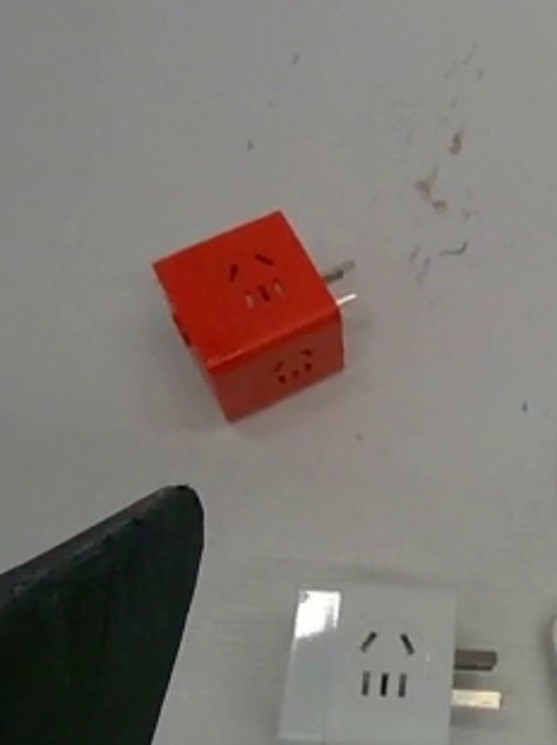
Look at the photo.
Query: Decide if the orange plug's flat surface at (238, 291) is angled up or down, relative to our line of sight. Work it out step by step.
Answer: Normal (right, down, forward): (-0.09, -0.39, -0.92)
Result: up
